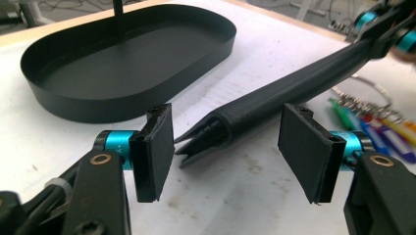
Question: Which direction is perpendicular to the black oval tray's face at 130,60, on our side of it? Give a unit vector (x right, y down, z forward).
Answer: [0.16, -0.70, -0.70]

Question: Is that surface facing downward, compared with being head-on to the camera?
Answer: No.

